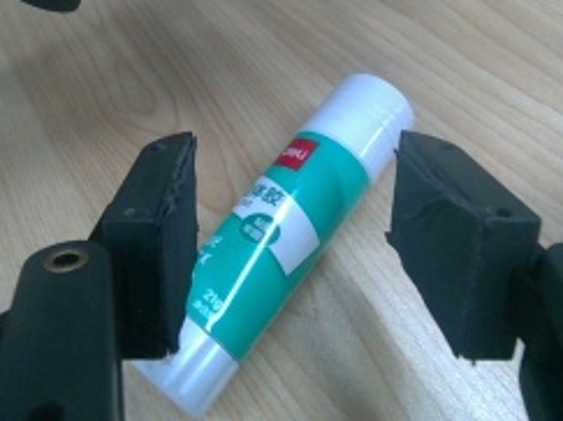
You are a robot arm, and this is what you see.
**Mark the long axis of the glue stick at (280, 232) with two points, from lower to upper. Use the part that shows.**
(167, 397) and (383, 80)

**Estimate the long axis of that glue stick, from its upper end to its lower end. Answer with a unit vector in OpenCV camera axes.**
x=-0.55, y=0.79, z=-0.28

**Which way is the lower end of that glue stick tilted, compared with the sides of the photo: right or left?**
left

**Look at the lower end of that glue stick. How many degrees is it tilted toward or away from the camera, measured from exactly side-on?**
toward by 16°

